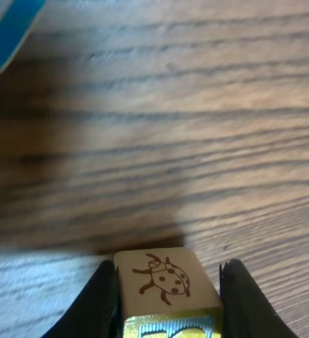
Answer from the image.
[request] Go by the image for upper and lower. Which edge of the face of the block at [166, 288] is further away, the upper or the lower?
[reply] the upper edge
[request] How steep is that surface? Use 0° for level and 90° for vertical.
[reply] 86 degrees
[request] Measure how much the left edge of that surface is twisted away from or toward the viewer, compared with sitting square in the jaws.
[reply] 2 degrees toward the viewer
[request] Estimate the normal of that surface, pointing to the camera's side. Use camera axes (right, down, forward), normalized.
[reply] x=0.04, y=-0.97, z=-0.25
